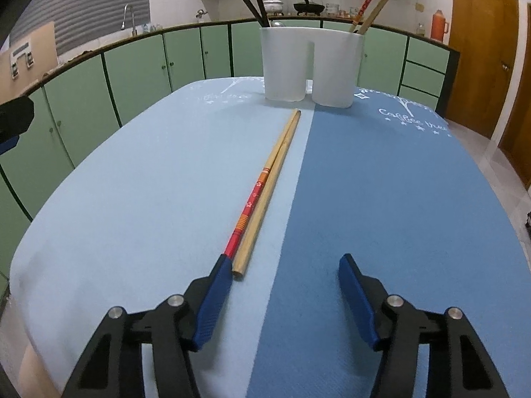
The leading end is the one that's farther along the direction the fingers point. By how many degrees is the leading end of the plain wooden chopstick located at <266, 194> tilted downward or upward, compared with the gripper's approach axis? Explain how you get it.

Ends: upper <299, 110>; lower <235, 278>
Axis, lower to upper (right, down, forward): [0.26, -0.68, 0.68]
Fingers: [0.09, -0.23, 0.97]
Result: 31 degrees upward

